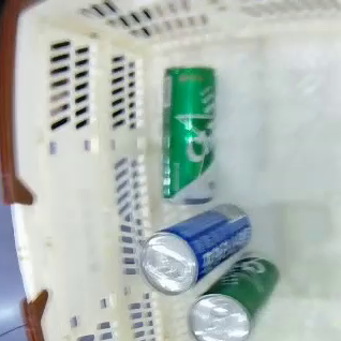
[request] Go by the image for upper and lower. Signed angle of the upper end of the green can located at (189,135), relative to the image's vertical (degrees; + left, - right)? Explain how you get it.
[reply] Ends: upper (191,67); lower (188,203)
Result: -1
